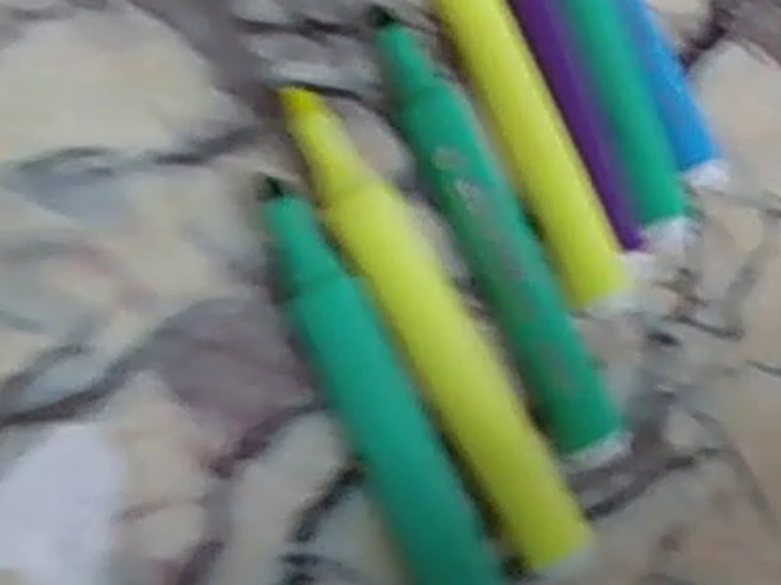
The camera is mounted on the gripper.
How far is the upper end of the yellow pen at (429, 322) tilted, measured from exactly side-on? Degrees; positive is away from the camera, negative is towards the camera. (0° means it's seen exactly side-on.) -6
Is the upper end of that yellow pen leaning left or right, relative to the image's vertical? Left
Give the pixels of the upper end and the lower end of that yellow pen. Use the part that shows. (290, 85) and (566, 561)
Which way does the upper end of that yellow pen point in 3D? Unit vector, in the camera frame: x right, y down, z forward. [-0.50, -0.86, -0.07]
